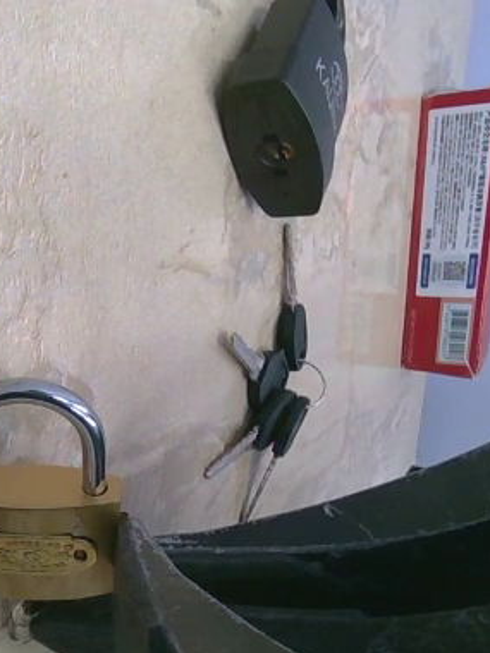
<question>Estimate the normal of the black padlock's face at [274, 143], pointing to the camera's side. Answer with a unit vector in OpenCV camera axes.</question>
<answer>x=-0.27, y=0.79, z=-0.55</answer>
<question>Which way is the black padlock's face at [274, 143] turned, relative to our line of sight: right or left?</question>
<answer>left</answer>
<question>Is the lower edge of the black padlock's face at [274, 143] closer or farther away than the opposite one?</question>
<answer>farther away</answer>
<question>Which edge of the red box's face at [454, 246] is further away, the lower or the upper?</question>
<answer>lower</answer>
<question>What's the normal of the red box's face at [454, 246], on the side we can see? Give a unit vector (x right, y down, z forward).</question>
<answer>x=-0.32, y=0.34, z=-0.88</answer>
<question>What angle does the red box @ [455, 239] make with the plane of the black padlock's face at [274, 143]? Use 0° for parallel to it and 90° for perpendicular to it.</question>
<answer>32°</answer>
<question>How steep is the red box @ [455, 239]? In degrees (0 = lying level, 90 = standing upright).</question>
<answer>2°</answer>
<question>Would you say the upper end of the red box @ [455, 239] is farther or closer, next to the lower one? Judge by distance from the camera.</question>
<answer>closer</answer>
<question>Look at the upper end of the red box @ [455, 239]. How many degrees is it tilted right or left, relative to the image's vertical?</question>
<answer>right by 4°</answer>
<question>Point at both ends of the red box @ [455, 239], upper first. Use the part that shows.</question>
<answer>[465, 89] and [446, 376]</answer>
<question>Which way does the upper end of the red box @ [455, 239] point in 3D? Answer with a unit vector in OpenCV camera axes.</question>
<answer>x=-0.08, y=-0.94, z=-0.33</answer>
